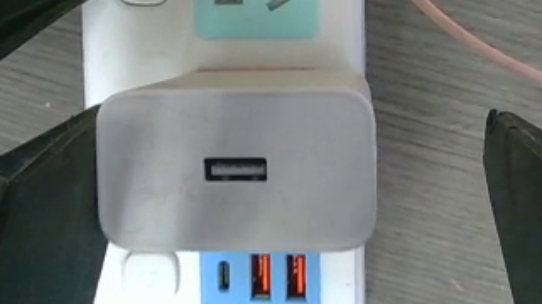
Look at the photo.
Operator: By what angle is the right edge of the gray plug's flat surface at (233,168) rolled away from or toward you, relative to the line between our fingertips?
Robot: Toward by 4 degrees
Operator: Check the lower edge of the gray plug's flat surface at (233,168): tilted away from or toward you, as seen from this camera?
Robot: Away
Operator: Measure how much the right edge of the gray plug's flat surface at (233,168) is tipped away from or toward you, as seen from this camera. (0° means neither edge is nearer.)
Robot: Toward by 11 degrees
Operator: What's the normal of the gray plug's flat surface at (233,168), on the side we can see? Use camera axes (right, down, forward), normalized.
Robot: x=-0.13, y=0.18, z=-0.97
